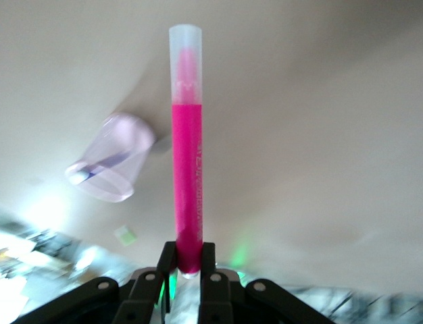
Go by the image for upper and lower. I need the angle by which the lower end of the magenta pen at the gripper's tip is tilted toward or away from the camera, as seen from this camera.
Away by 14 degrees
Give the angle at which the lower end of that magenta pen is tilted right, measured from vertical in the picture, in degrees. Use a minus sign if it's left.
2
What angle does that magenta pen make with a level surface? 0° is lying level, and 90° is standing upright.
40 degrees
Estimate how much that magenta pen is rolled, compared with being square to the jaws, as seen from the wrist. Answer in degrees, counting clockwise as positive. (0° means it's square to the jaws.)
0
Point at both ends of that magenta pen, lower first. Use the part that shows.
<190, 277> and <183, 24>
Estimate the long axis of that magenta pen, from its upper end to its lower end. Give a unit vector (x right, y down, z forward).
x=0.01, y=0.97, z=0.23
